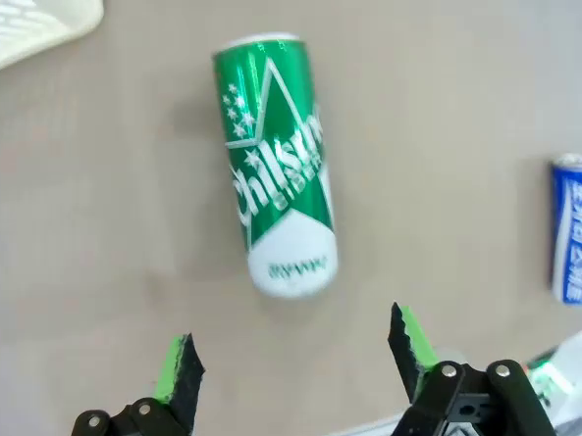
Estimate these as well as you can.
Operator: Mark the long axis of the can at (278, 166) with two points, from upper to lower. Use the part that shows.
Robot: (257, 35) and (297, 297)
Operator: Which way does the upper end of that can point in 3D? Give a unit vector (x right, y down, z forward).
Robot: x=-0.14, y=-0.96, z=-0.25
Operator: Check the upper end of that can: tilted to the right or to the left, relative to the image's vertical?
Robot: Left.
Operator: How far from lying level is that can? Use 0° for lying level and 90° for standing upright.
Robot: 1°.
